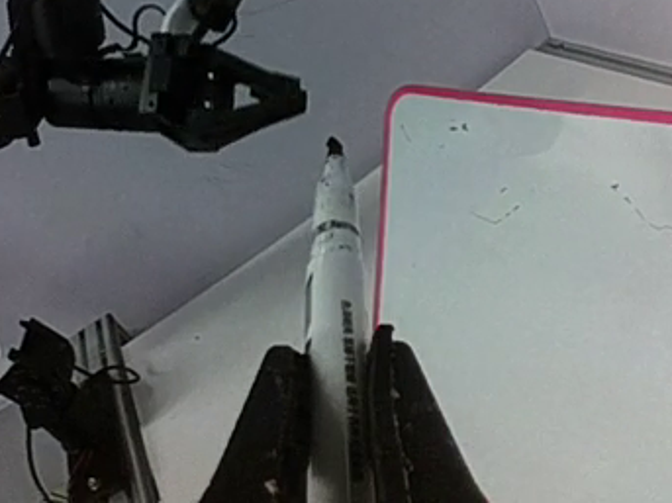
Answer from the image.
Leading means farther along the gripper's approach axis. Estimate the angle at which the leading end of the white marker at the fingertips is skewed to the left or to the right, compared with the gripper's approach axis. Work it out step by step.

Ends: upper [339, 139]; lower [335, 502]
Axis, lower to upper (right, down, forward): [0.01, -0.72, 0.70]
Fingers: [0.00, -0.70, 0.71]
Result: 1° to the right

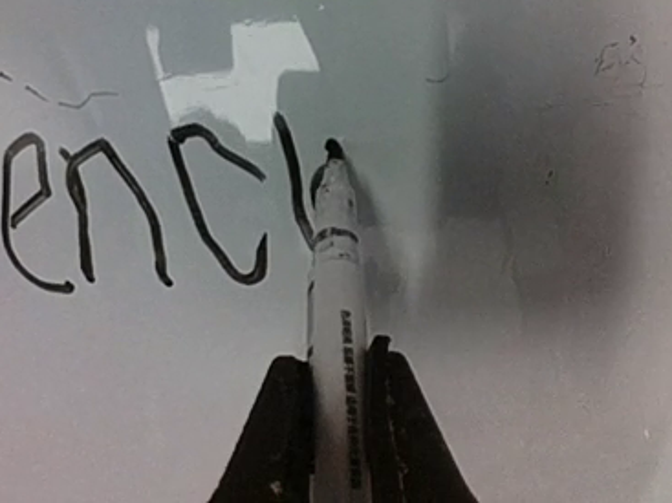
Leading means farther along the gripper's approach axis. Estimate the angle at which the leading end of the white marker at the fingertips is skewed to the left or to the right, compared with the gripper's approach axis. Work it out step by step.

Ends: upper [334, 139]; lower [340, 502]
Axis, lower to upper (right, down, forward): [-0.01, -0.61, 0.79]
Fingers: [0.00, -0.68, 0.73]
Result: 0°

